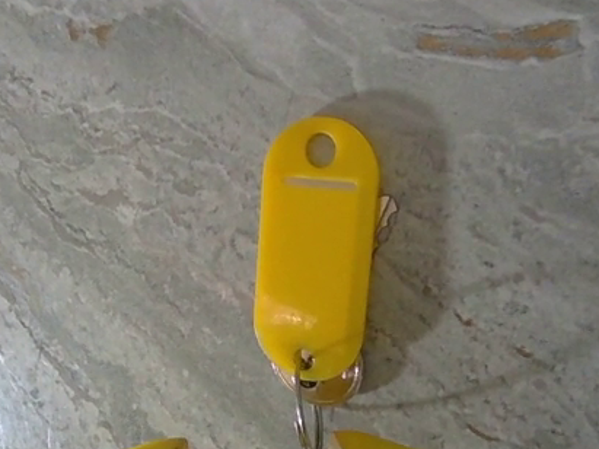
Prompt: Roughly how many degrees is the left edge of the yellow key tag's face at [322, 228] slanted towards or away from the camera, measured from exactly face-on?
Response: 16 degrees away

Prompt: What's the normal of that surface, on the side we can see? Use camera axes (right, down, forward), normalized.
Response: (-0.31, 0.04, -0.95)

